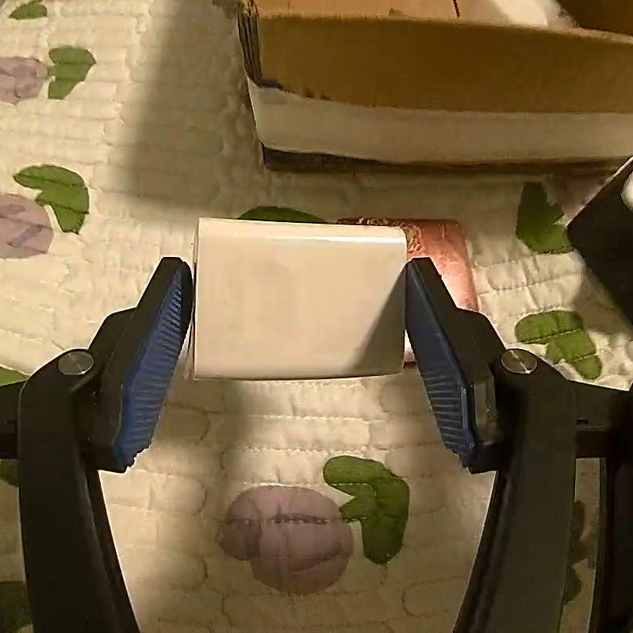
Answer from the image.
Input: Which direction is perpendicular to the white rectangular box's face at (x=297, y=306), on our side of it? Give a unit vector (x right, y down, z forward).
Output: (0.21, 0.14, -0.97)
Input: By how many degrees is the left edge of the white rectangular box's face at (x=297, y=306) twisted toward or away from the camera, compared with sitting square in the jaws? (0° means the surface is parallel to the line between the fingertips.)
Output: 9° toward the camera
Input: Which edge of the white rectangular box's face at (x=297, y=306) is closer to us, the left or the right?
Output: the left edge
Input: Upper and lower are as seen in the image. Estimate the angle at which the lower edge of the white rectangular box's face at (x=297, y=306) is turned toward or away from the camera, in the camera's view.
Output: 7° away from the camera
